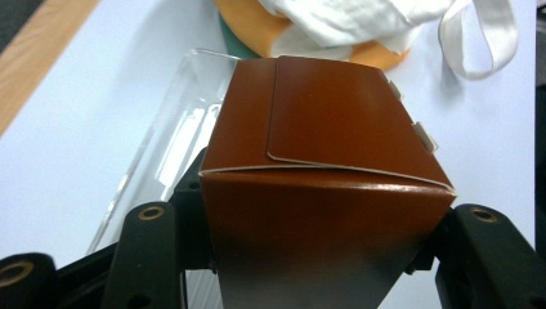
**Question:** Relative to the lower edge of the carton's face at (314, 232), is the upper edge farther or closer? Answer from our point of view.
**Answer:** Closer.

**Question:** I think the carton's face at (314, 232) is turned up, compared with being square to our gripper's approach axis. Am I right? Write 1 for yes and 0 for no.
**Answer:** 0

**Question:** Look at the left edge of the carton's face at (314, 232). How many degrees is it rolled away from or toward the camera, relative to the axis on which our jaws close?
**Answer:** 1 degree away from the camera.

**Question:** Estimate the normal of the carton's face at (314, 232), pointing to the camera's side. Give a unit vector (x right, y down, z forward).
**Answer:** [-0.02, 0.62, -0.79]

